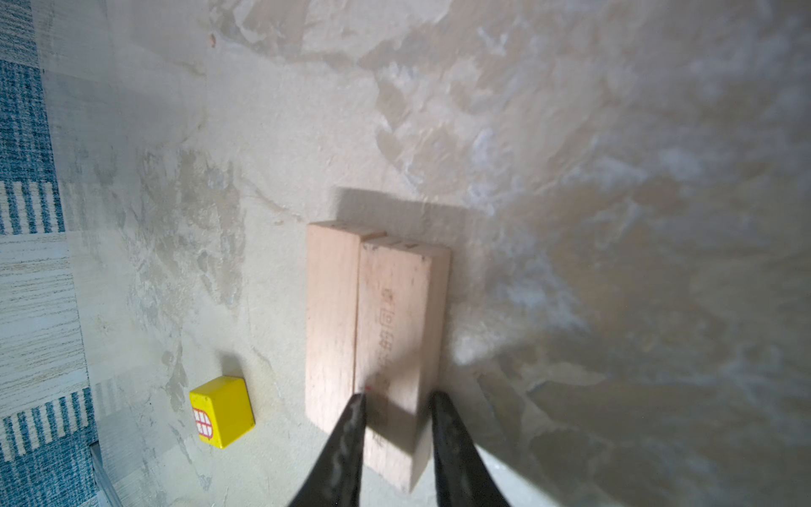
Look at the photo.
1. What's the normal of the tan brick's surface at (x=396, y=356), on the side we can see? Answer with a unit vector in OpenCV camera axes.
x=-0.51, y=0.15, z=-0.85
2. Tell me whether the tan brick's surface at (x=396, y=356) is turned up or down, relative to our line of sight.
down
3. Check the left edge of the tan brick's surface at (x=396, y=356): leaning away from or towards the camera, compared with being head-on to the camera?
away from the camera
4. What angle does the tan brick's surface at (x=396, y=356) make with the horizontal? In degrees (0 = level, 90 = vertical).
1°
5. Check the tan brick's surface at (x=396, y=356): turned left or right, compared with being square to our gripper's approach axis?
left
